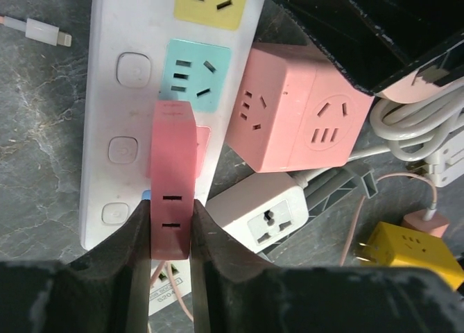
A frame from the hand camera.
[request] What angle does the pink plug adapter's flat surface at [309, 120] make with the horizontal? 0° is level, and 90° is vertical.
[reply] 1°.
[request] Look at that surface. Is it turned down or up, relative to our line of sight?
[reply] Down.
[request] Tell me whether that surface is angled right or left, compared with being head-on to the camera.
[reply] Right.
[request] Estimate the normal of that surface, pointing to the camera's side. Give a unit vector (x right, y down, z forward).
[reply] x=0.43, y=0.48, z=-0.76
